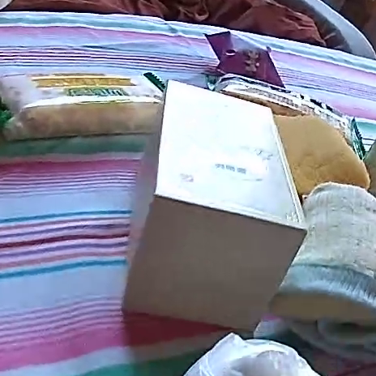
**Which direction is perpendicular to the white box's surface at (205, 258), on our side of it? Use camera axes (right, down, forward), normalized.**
[0.00, 0.49, -0.87]

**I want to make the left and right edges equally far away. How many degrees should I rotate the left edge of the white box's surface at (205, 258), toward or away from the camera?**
turn it 3 degrees away from the camera

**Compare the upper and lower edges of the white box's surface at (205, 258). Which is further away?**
the lower edge

